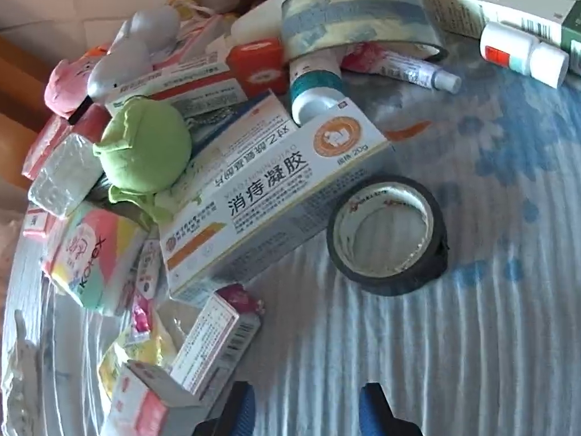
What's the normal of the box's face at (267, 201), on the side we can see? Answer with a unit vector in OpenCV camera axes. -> (-0.50, -0.43, -0.75)
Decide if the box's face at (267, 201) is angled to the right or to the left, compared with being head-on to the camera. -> left
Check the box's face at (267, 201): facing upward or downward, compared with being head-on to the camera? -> up
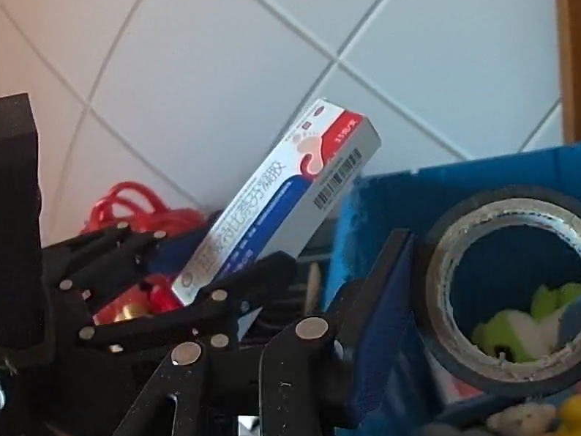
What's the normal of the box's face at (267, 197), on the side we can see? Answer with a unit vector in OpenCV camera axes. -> (-0.49, -0.46, -0.74)
